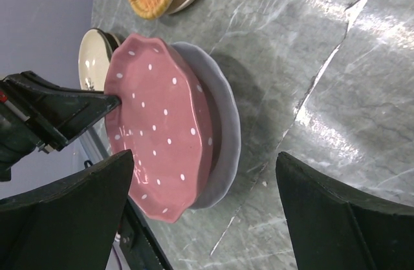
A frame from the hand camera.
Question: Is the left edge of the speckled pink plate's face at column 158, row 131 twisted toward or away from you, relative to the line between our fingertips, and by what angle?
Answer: 47° away from me

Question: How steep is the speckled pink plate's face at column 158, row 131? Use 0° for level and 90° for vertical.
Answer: 2°

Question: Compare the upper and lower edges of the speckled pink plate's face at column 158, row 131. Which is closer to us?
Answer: the upper edge

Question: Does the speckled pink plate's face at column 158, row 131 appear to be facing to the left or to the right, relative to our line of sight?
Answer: to the left

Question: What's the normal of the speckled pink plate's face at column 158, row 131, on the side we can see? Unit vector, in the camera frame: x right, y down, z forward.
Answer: (-0.75, 0.18, -0.63)

